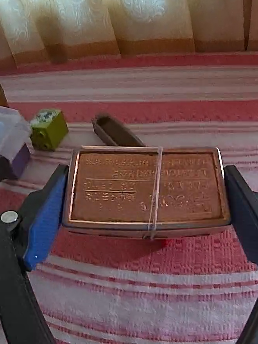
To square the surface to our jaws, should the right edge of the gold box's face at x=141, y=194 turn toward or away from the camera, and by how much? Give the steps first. Normal (right, down, forward): (-0.04, -0.42, -0.91)
Line between the fingertips: (1.00, 0.01, -0.07)
Result: Turn it toward the camera by 1 degree
